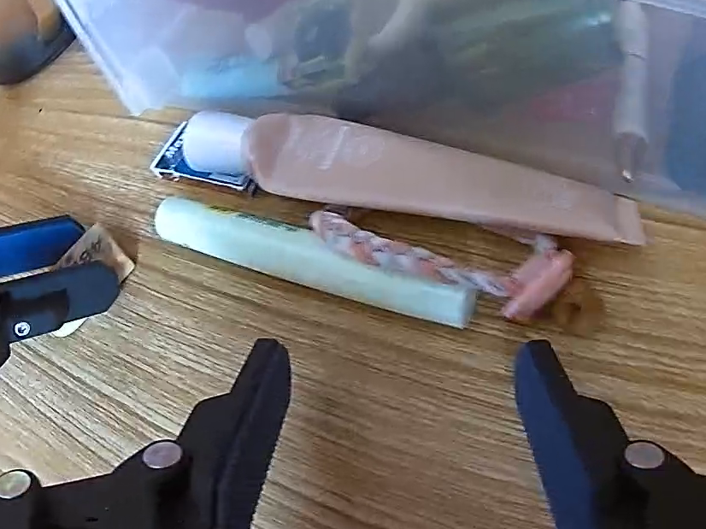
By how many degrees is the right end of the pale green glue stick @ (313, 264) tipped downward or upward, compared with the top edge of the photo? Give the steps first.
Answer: Ends: right (471, 317); left (158, 207)
Result: Down by 19 degrees
